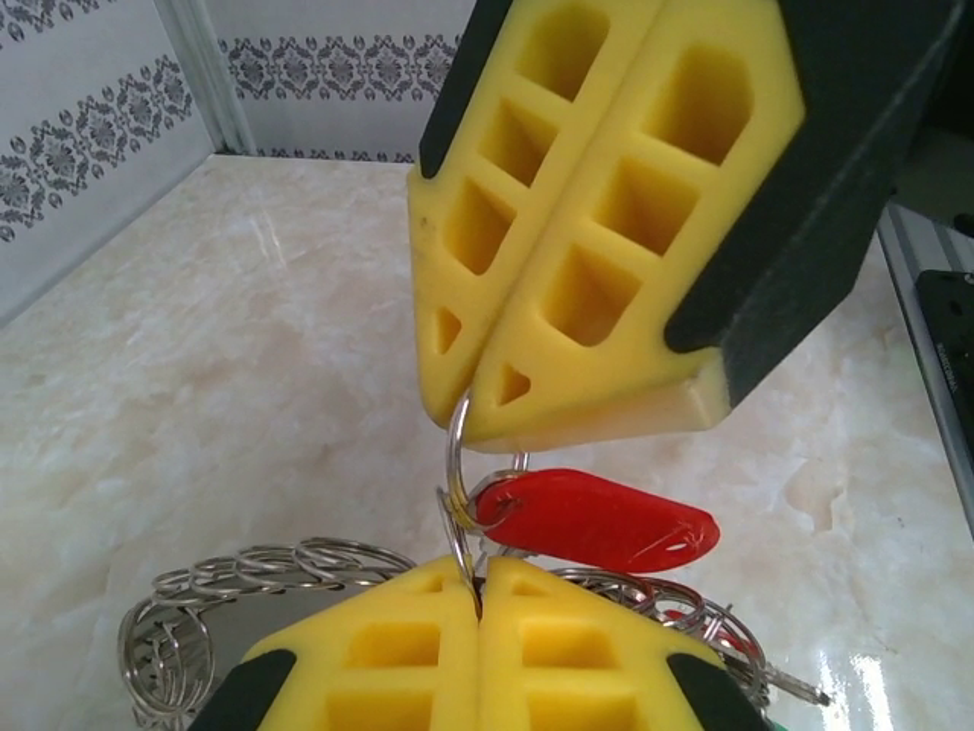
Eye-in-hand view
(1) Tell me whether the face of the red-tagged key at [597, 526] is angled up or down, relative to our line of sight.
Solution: down
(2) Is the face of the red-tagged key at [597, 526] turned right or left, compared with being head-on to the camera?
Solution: right
